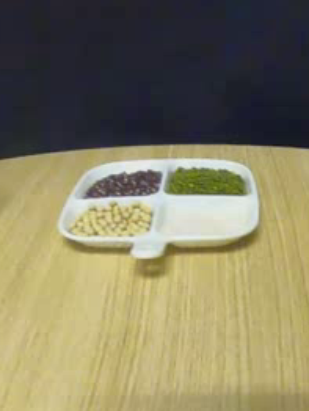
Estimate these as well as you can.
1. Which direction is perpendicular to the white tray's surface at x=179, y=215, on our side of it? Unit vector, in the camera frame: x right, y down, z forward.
(-0.14, -0.86, -0.48)
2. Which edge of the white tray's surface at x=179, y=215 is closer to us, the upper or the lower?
lower
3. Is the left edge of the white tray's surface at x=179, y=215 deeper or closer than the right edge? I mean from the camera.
deeper
